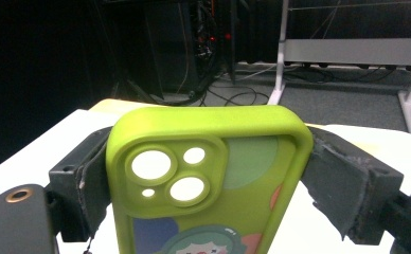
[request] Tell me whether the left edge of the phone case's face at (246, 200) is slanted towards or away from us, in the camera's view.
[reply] Towards
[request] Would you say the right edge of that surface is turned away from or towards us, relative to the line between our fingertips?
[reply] Away
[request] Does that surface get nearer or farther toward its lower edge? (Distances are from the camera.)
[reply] Farther
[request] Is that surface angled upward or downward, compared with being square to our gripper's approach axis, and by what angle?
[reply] 9 degrees down
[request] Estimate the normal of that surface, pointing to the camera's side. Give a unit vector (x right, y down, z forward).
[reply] [0.23, 0.45, -0.86]
